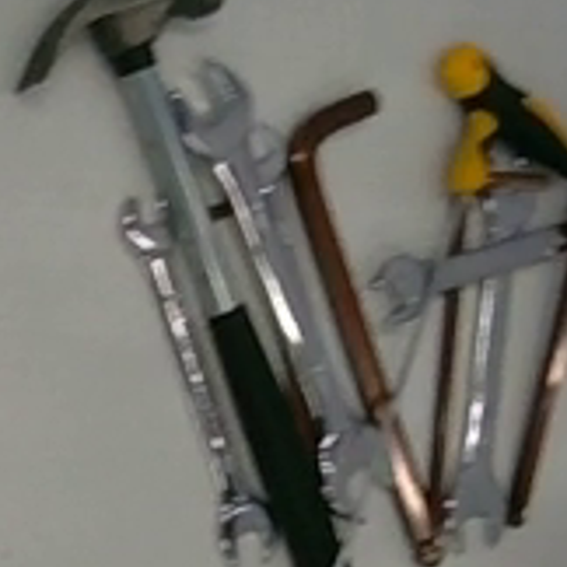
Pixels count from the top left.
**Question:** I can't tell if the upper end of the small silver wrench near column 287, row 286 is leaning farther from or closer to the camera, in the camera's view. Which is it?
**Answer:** Closer to the camera

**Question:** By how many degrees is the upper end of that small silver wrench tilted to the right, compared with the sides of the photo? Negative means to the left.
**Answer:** -20

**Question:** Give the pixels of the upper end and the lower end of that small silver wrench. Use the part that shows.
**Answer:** column 203, row 61 and column 368, row 508

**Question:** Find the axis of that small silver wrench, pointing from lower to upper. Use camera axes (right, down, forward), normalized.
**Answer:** x=-0.35, y=-0.93, z=-0.14

